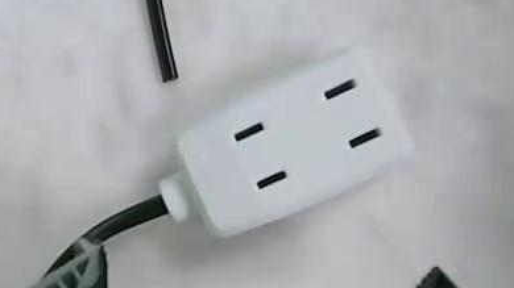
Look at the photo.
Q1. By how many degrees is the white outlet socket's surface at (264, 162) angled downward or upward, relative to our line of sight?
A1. Upward by 3°

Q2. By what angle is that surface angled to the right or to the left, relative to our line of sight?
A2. To the right by 2°

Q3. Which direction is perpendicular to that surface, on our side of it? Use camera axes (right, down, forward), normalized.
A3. x=0.03, y=-0.08, z=-1.00

